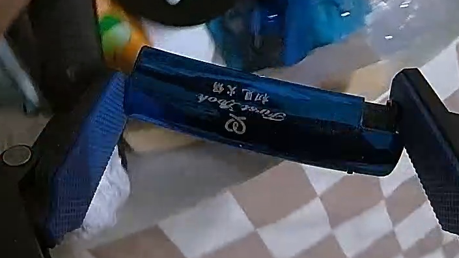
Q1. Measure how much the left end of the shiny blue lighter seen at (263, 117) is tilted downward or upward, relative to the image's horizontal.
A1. 15° up.

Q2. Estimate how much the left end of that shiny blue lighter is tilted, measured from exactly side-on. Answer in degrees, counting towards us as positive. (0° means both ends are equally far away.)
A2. -4

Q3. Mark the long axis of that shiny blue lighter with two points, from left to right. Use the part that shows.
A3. (126, 75) and (402, 147)

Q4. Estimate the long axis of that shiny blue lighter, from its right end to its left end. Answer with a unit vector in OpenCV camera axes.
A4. x=-0.95, y=-0.28, z=0.14

